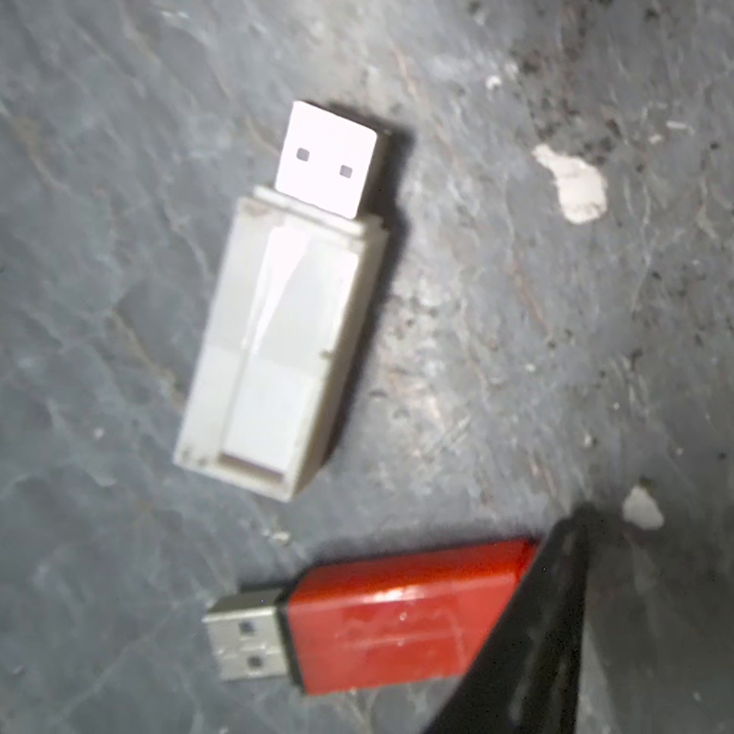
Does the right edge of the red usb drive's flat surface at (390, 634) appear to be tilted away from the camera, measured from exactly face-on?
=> No
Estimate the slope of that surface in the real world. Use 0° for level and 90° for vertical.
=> 2°
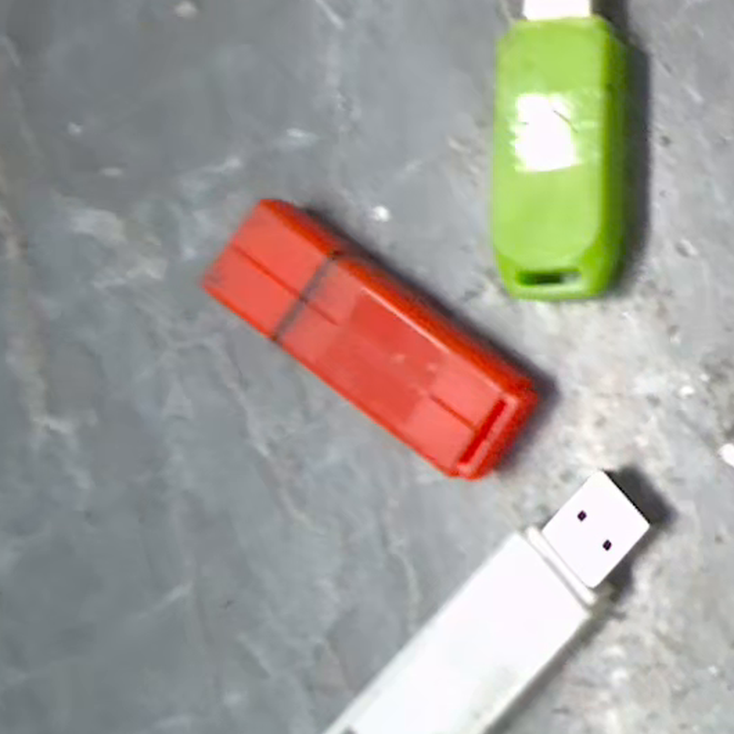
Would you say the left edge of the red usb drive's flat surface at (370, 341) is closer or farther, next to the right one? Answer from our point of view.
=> Farther
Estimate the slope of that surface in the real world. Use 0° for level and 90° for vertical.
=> 1°
